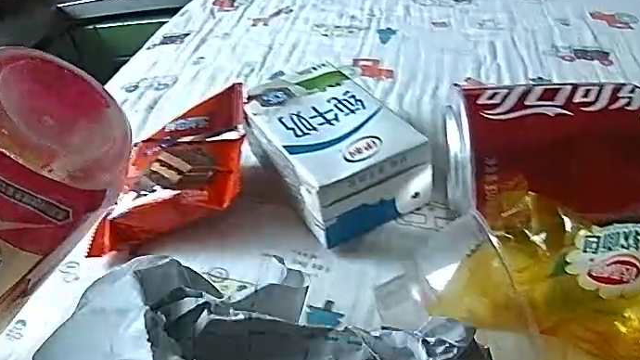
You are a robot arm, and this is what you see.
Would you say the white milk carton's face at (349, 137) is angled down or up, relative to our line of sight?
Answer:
Up.
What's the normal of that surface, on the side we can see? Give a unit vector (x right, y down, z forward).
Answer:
[-0.15, -0.77, -0.62]
